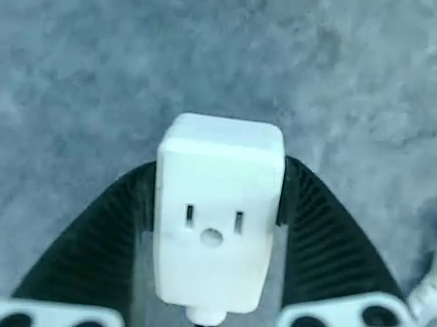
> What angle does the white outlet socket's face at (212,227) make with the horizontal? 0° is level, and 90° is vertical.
7°
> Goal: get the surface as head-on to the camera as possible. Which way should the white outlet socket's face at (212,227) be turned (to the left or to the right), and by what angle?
Turn it 8° to the right
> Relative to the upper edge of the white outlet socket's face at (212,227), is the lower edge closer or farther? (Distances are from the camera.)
Farther
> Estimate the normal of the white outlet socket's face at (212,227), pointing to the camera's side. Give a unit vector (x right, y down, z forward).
[-0.10, 0.47, -0.88]
